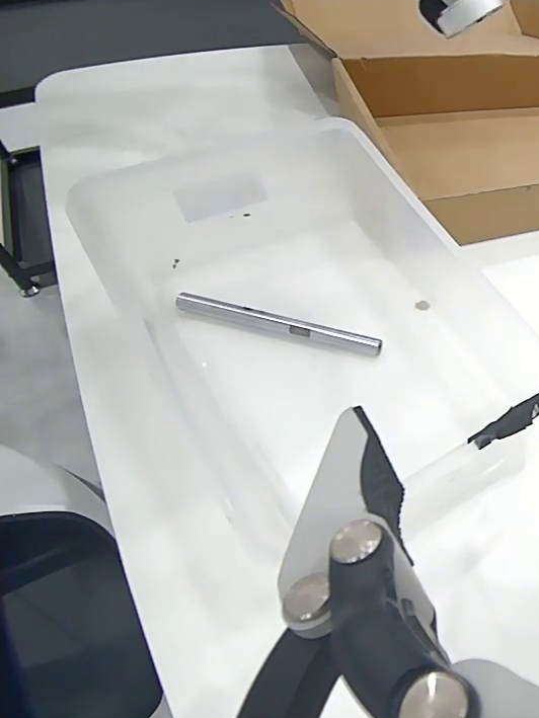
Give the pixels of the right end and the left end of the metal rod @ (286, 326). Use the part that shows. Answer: (381, 348) and (175, 301)
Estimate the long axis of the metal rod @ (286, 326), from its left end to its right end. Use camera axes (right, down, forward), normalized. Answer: x=0.89, y=0.24, z=-0.39
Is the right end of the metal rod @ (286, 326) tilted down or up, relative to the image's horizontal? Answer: Down.
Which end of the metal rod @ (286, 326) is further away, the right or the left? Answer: Left.
